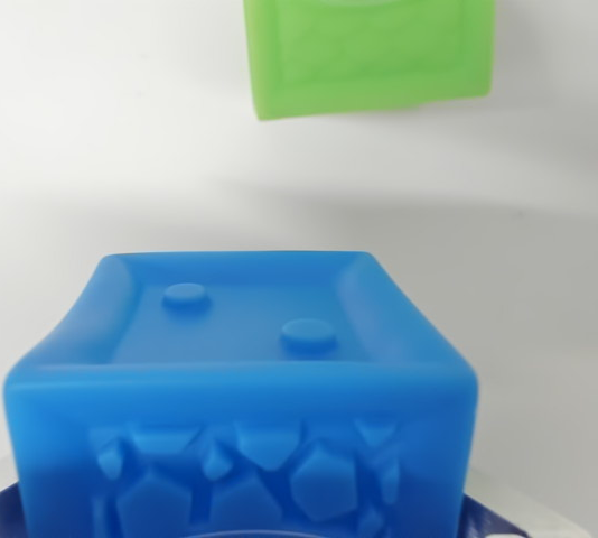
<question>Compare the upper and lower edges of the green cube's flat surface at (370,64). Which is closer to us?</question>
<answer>The upper edge</answer>
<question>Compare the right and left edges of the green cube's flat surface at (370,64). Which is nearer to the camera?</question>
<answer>The left edge</answer>
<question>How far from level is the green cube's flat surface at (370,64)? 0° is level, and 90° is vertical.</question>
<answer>15°</answer>
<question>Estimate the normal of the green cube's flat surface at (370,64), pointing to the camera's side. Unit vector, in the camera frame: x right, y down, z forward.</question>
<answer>x=0.08, y=0.51, z=-0.85</answer>
